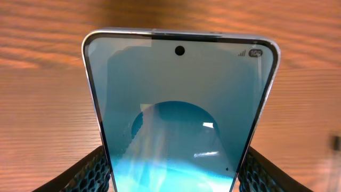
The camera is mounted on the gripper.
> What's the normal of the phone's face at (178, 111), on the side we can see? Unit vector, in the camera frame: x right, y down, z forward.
x=-0.04, y=0.47, z=-0.88
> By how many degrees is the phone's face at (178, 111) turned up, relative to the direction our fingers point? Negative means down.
-2
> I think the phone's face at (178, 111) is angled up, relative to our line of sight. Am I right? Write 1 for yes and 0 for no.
0
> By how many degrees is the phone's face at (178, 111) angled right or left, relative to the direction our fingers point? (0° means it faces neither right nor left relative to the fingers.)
Left by 2°
